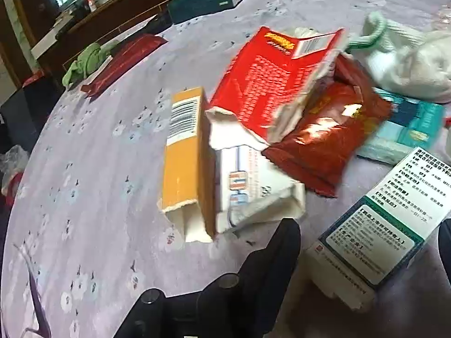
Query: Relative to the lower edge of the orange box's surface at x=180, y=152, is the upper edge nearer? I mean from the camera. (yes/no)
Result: No
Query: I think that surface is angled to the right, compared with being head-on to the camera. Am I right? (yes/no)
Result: No
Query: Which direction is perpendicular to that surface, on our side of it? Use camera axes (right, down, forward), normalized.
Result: x=-0.39, y=-0.59, z=-0.71
